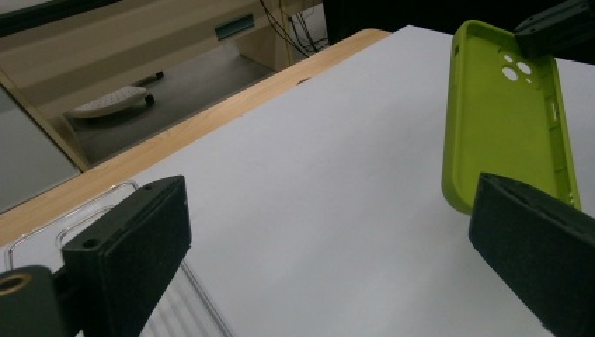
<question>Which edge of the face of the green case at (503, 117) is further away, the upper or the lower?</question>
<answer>the upper edge</answer>
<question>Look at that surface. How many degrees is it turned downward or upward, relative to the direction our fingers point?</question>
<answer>upward by 43°</answer>
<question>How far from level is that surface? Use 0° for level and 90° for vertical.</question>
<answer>28°</answer>
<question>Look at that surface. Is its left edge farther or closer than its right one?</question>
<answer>closer</answer>
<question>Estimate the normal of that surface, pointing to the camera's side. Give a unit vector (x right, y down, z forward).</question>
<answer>x=0.17, y=-0.41, z=-0.89</answer>
